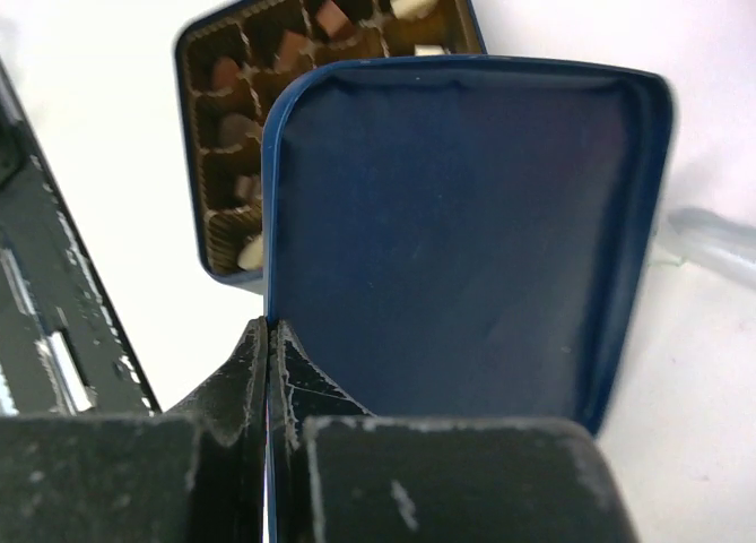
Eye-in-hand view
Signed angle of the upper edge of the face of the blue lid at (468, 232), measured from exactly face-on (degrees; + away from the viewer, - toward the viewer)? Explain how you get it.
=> Normal (right, down, forward): [0.44, 0.25, -0.86]
Result: -13
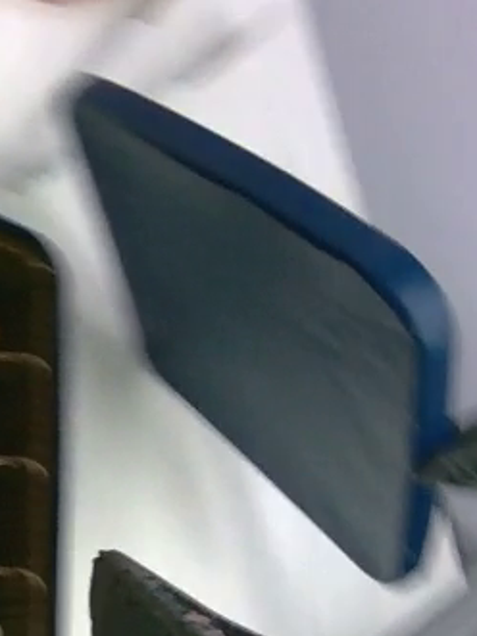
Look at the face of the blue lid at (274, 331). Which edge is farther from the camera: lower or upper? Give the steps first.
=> Normal (right, down, forward): [-0.74, 0.54, -0.39]
Result: Lower.
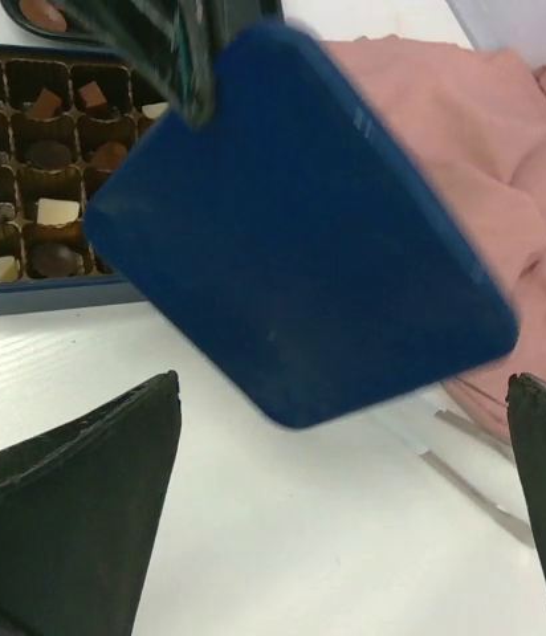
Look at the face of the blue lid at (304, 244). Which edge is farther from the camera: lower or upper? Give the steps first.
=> Normal (right, down, forward): [-0.37, 0.59, -0.72]
Result: Lower.
